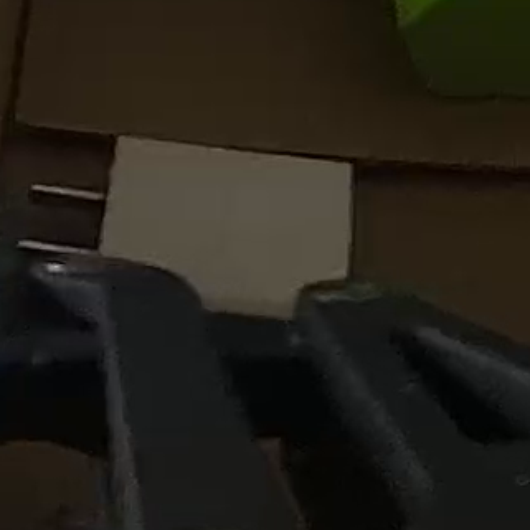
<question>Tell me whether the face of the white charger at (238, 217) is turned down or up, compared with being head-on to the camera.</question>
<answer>up</answer>
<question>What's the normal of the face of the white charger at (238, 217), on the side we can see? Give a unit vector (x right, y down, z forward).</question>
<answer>x=0.12, y=-0.41, z=-0.91</answer>
